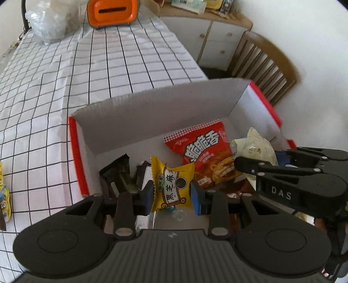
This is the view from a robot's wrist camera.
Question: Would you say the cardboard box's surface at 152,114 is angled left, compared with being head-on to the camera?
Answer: no

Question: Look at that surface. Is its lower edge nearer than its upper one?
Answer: no

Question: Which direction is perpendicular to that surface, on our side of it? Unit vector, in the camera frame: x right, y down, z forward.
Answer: [0.41, 0.80, -0.43]

